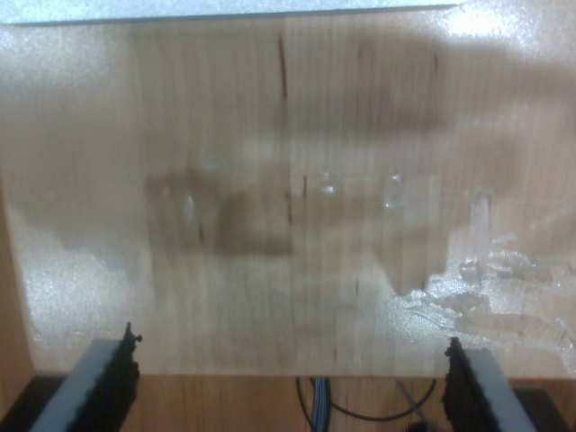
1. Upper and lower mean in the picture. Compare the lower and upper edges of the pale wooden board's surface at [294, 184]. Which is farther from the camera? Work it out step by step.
Normal (right, down, forward): (-0.06, 0.29, -0.96)
Result: the lower edge
